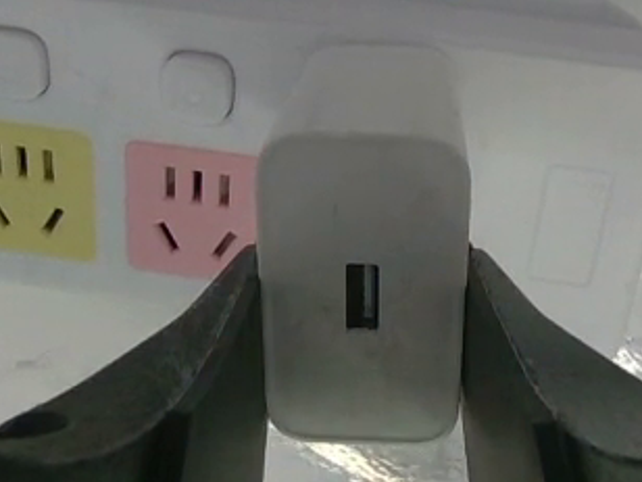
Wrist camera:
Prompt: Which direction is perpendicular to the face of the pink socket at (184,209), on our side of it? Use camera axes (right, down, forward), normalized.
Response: (-0.17, 0.47, -0.86)

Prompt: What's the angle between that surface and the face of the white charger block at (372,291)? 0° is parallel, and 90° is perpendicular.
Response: 8 degrees

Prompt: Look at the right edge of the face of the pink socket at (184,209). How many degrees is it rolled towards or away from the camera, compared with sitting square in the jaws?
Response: 7 degrees towards the camera

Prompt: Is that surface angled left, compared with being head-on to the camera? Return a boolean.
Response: true

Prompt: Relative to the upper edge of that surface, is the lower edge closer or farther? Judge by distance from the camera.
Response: farther

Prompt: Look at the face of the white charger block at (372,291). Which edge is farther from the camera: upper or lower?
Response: the lower edge

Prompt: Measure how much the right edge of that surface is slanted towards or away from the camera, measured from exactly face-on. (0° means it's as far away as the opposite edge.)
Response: 1 degree towards the camera

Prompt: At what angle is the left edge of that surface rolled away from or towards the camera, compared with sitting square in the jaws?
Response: 1 degree away from the camera

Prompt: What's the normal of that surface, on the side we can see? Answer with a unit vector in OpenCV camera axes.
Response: (-0.08, 0.38, -0.92)

